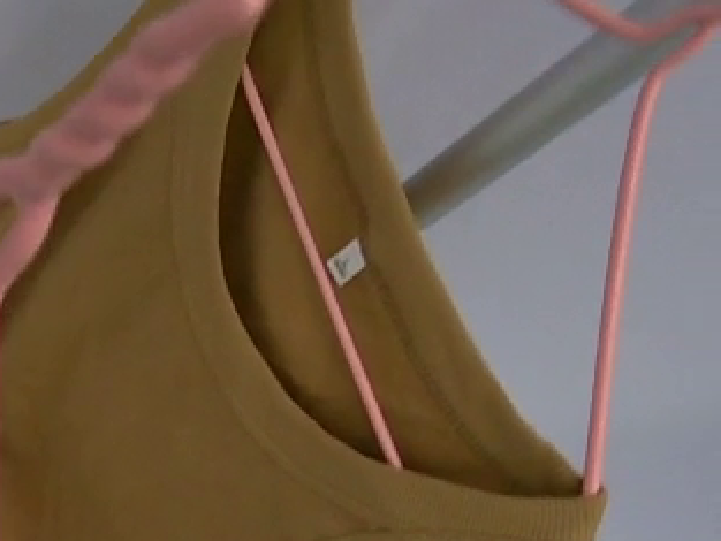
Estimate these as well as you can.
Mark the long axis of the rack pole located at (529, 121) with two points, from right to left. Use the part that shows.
(679, 17) and (408, 204)
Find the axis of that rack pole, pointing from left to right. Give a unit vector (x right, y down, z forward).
[0.69, -0.44, -0.57]
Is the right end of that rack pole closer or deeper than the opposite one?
closer
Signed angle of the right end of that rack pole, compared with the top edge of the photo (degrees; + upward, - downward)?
35
